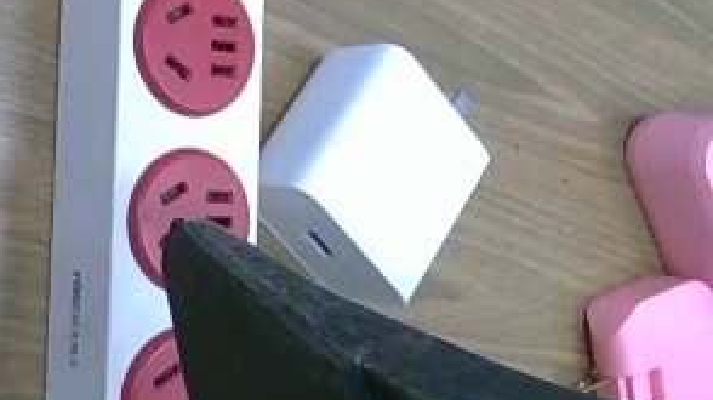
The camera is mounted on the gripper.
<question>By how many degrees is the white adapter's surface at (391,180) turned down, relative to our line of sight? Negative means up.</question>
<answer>-1</answer>
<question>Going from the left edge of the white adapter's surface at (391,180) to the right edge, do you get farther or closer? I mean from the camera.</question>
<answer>Farther.</answer>
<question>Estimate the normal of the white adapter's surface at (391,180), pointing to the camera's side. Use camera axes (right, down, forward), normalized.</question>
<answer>[0.72, 0.01, -0.69]</answer>
